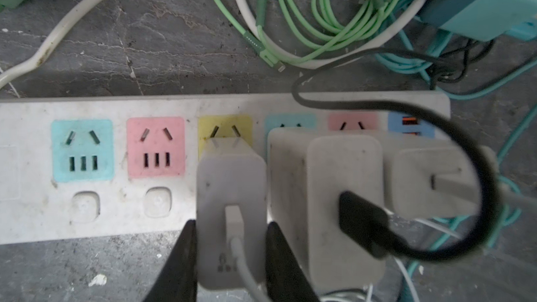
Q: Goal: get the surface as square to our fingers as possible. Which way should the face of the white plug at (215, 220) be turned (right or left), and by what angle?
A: turn it 5° left
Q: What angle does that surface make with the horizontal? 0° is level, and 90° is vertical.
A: 4°
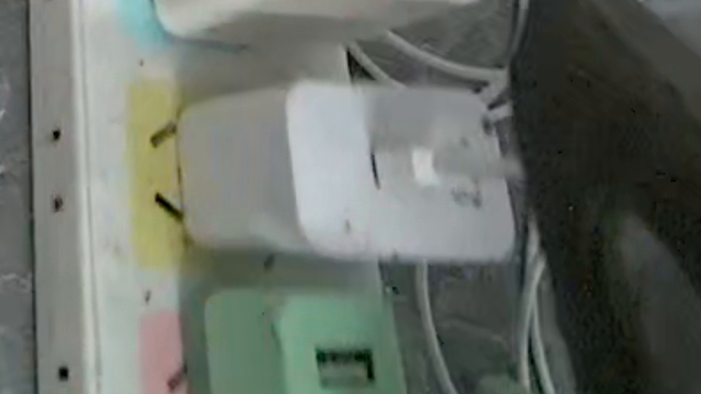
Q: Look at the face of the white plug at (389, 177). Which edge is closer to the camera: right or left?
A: left
